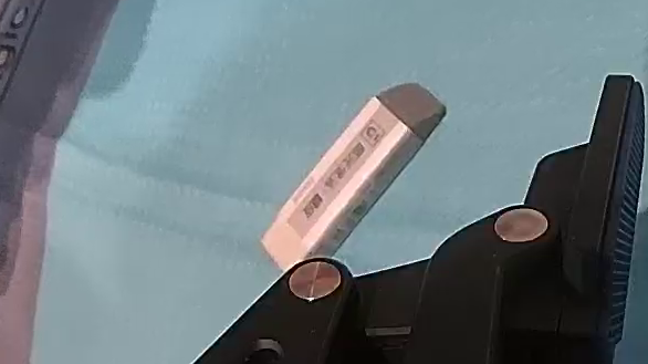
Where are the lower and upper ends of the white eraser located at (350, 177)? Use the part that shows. (279, 266) and (424, 88)
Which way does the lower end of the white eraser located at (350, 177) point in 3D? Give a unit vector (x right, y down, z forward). (-0.64, 0.75, 0.17)
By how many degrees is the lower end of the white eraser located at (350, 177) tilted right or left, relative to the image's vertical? Left by 39 degrees
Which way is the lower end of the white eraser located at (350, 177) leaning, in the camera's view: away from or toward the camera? Away
